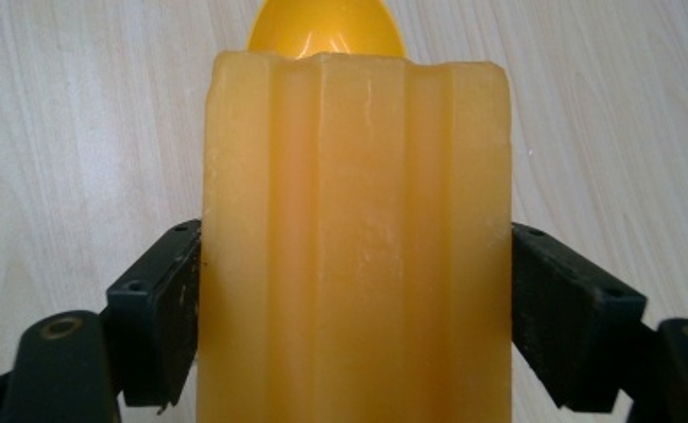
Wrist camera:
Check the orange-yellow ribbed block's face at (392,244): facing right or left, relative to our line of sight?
Right.
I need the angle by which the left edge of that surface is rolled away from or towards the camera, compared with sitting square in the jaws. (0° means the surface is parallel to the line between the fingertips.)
Towards by 5°.
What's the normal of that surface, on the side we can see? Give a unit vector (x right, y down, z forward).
[0.17, -0.05, -0.98]
